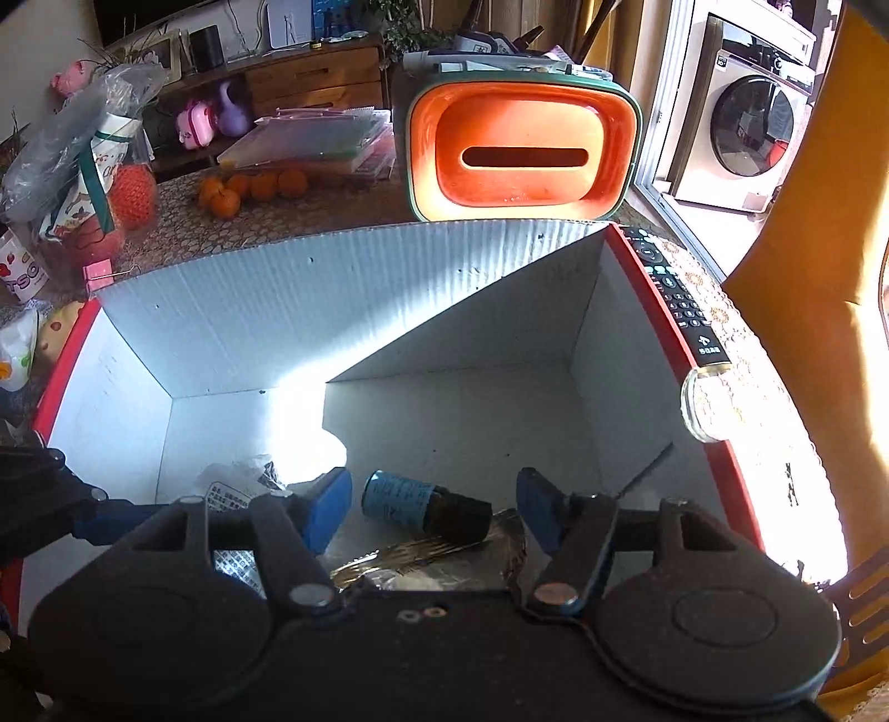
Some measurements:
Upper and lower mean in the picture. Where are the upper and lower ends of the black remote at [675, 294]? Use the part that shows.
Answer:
[627, 223] and [716, 369]
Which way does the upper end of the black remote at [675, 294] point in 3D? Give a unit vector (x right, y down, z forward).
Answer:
[-0.10, -0.78, 0.61]
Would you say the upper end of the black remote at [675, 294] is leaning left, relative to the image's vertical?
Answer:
yes
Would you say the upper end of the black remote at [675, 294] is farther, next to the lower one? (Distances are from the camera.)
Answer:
yes
